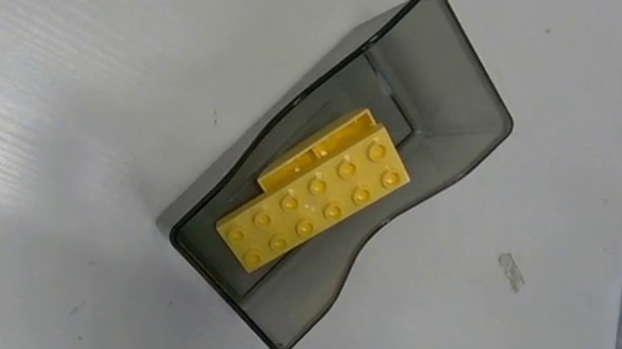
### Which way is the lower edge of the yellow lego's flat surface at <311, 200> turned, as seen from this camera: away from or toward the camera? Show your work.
Normal (right, down, forward): [0.11, 0.28, -0.96]
Result: away

